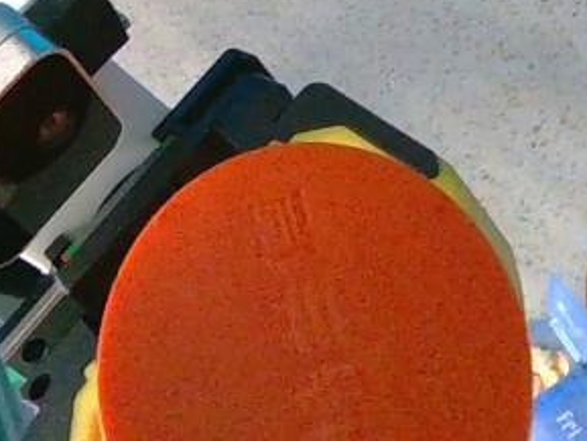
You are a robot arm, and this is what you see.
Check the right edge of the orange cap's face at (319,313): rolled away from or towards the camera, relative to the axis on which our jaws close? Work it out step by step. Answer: Normal (right, down, forward): (-0.12, -0.10, -0.99)
Line between the fingertips: (1.00, -0.02, 0.04)
Result: towards
